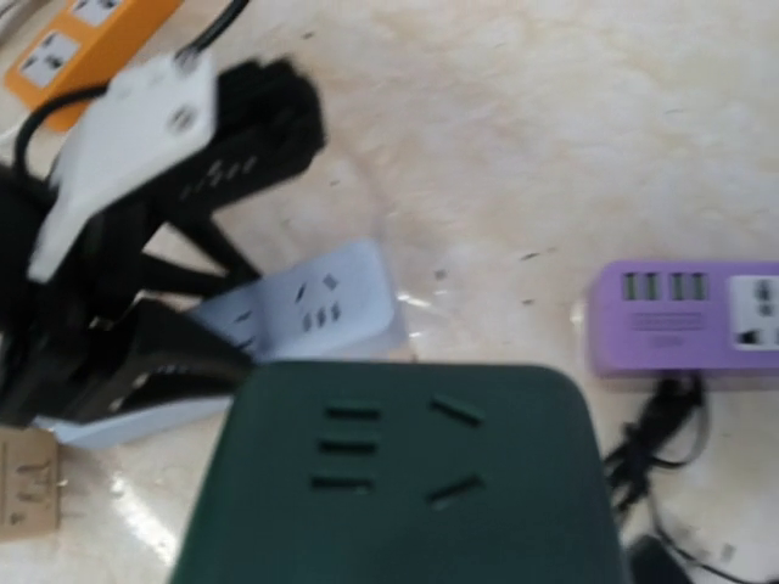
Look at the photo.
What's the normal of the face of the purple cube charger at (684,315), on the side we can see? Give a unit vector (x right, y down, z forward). [-0.13, -0.25, -0.96]
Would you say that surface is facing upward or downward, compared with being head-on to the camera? up
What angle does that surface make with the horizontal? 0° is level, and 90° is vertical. 1°
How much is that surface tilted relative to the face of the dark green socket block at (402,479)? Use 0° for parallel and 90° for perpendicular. 45°
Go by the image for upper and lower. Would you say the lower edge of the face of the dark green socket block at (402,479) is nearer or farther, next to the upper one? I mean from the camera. nearer
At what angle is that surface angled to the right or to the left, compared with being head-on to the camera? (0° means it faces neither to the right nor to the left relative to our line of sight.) 0°
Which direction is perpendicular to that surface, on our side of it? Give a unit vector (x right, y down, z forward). [-0.02, -0.86, -0.51]
